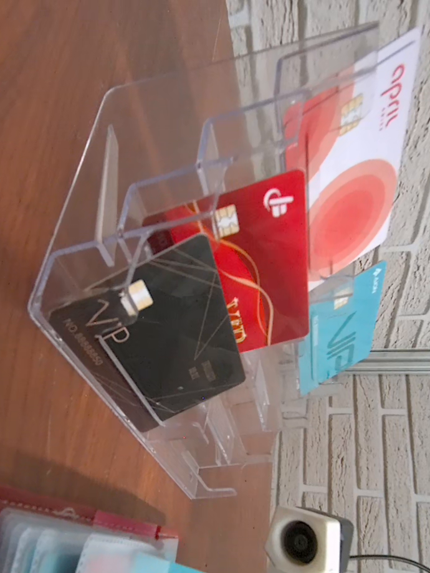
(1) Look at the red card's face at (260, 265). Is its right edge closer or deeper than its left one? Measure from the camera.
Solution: deeper
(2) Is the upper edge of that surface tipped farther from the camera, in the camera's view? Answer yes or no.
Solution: no
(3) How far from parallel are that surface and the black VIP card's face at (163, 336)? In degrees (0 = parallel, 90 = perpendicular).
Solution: 15°
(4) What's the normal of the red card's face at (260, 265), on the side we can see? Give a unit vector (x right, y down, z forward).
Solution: x=0.14, y=0.72, z=-0.68
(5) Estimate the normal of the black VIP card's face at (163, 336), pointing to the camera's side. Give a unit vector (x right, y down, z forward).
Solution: x=0.39, y=0.63, z=-0.67
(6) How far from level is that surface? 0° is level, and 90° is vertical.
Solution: 59°
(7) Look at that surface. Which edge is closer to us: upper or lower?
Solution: upper
